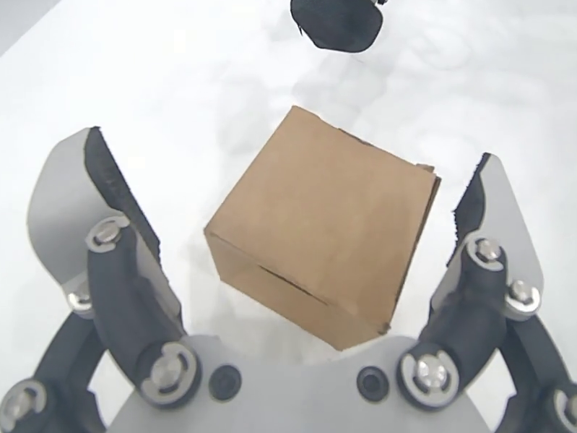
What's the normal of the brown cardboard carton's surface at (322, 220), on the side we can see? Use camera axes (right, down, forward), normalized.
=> (0.01, -0.34, -0.94)
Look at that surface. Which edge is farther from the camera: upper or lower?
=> The upper edge
